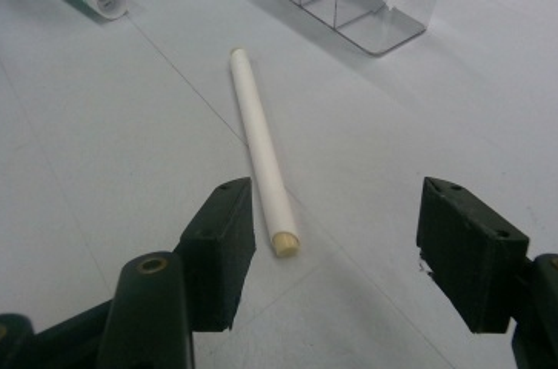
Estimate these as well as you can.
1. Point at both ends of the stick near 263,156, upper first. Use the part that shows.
236,48 and 289,256
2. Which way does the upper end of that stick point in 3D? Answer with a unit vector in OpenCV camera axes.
(-0.21, -0.79, 0.57)
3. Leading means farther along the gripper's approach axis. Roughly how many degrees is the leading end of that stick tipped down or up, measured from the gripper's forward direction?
37° up
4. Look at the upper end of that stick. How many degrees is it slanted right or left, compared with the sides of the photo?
14° left
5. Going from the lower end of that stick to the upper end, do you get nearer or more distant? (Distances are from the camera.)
More distant
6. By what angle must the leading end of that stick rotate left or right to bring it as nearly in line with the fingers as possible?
Turn it 19° right
